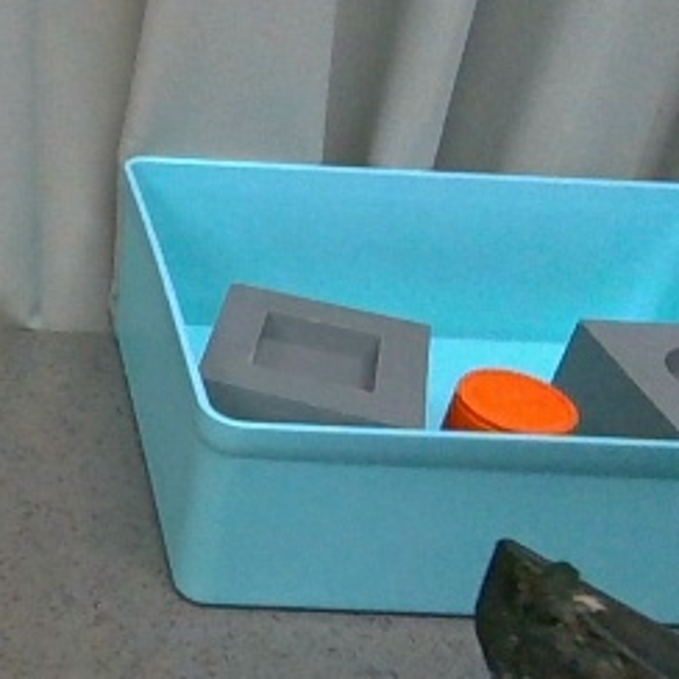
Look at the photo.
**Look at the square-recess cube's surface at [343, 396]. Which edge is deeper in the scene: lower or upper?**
upper

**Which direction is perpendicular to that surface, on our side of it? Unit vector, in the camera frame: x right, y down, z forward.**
x=0.28, y=-0.84, z=-0.46

